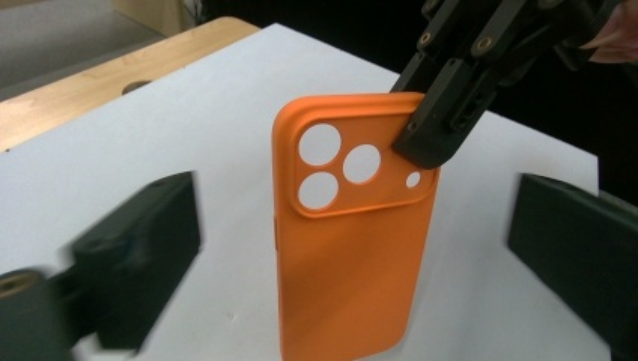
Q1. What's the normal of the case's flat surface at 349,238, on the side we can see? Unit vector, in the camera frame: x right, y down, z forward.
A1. [0.29, 0.44, -0.85]

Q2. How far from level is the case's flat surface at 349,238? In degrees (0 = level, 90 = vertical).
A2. 68 degrees

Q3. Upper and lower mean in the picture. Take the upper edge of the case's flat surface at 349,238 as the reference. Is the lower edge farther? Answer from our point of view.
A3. Yes

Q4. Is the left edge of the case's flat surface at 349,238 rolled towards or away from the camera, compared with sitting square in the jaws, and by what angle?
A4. Towards the camera by 17 degrees

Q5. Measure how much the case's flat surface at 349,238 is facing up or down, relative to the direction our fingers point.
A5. Down by 10 degrees

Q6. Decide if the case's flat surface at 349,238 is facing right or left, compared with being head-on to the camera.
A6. Right

